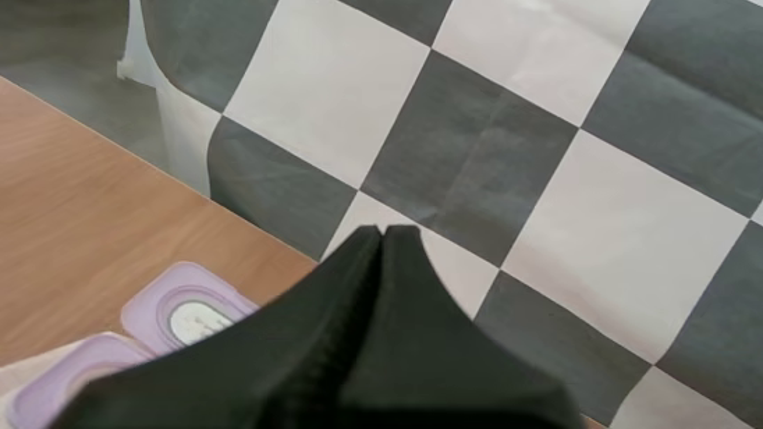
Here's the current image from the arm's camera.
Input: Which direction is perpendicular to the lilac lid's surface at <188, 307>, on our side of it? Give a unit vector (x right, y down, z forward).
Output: [0.56, -0.64, -0.52]
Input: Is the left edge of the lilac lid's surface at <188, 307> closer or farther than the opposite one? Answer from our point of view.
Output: Closer
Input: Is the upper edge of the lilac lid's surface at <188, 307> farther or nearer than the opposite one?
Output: Farther
